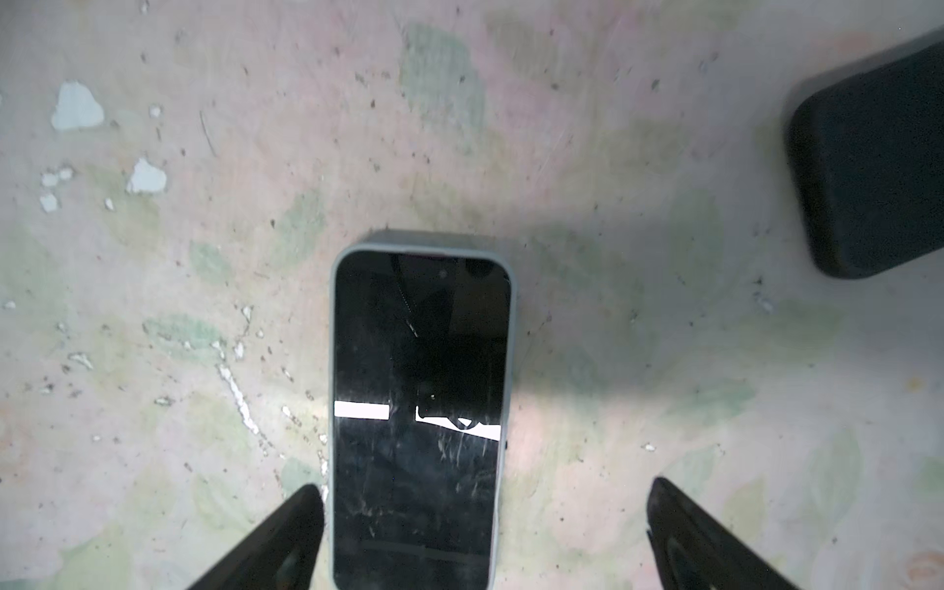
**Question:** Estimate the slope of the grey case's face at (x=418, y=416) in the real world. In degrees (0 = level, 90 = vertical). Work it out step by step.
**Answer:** Normal (right, down, forward): (-0.01, 0.11, -0.99)
Up: (0.00, 0.09, -1.00)
Result: 1 deg

